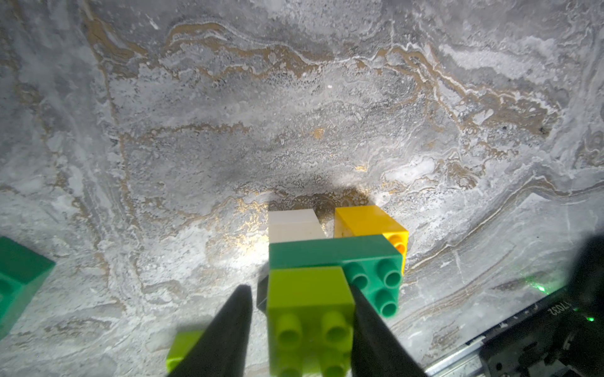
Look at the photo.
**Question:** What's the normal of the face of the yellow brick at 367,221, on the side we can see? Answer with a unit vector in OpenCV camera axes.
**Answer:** x=0.03, y=-0.94, z=-0.33

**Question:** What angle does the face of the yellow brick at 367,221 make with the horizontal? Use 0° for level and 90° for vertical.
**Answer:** 88°

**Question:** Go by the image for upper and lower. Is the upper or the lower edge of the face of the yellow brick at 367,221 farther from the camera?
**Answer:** the upper edge

